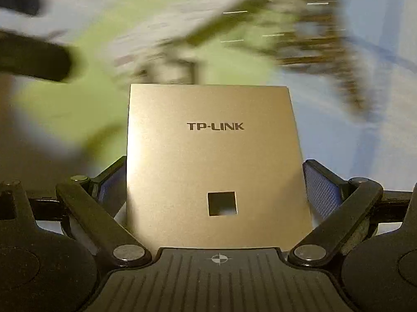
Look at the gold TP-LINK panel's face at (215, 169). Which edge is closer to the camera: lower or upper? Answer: The lower edge.
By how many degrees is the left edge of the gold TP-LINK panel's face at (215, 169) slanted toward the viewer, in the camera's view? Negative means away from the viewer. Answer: 10
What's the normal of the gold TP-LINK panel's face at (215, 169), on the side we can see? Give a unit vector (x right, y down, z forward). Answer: (0.16, -0.33, -0.93)
